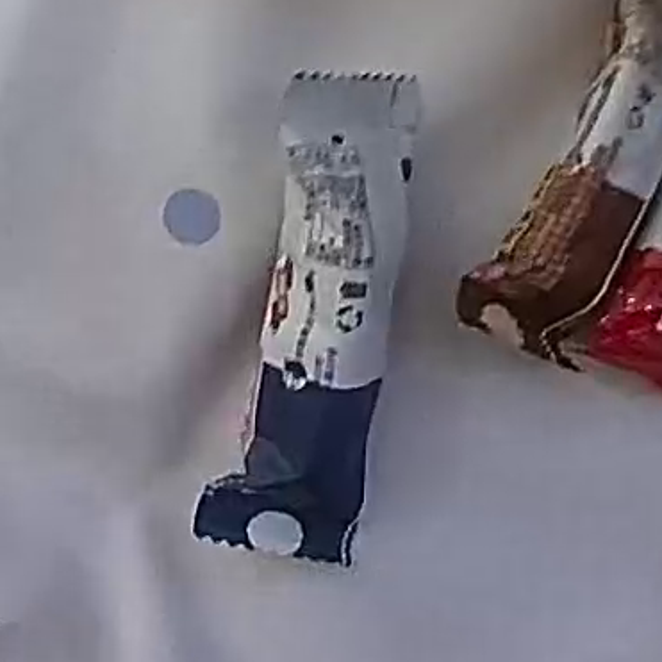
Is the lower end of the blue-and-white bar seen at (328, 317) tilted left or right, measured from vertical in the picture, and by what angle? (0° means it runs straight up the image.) Left by 9°
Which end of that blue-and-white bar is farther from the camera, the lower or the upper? Lower
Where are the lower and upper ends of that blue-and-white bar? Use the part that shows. (288, 559) and (365, 70)
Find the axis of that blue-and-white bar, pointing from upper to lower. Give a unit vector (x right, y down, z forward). [-0.14, 0.97, 0.19]
